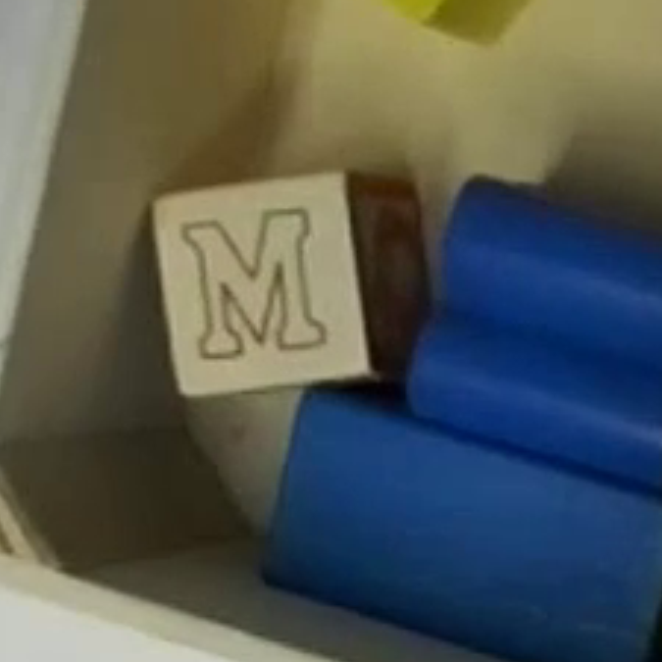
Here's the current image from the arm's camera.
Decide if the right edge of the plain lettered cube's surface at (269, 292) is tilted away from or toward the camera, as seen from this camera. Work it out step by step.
Normal (right, down, forward): x=-0.37, y=0.00, z=-0.93
Result: Toward

